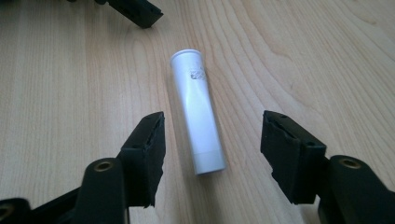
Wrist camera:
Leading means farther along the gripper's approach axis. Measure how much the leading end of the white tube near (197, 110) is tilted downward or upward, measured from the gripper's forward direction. up by 52 deg
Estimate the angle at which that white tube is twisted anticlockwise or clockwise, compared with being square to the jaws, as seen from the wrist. anticlockwise by 16 deg
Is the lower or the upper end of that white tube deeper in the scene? upper
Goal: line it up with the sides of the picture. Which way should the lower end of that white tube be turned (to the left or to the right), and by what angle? turn it left by 14 deg
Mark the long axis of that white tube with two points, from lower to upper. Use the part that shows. (212, 171) and (183, 50)
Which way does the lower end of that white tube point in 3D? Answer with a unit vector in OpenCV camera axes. x=0.22, y=0.92, z=-0.33
